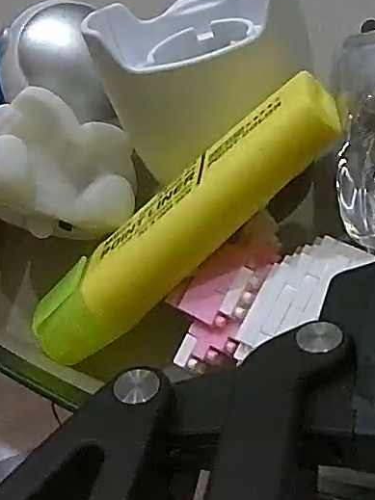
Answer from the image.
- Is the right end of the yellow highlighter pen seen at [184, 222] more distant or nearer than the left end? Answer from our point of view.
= nearer
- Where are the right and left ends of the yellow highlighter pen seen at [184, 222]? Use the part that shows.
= [330, 92] and [46, 354]
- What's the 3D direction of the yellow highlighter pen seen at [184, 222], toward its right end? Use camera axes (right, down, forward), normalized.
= x=0.65, y=-0.58, z=-0.49
